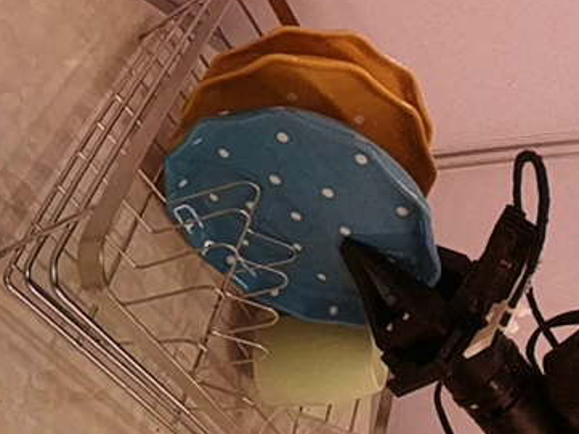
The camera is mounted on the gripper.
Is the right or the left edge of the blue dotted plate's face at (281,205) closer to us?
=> the right edge
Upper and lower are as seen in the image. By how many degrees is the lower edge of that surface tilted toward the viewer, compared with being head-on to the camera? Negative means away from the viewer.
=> -45
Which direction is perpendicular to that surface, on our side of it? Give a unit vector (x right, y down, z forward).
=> [-0.29, 0.68, -0.67]
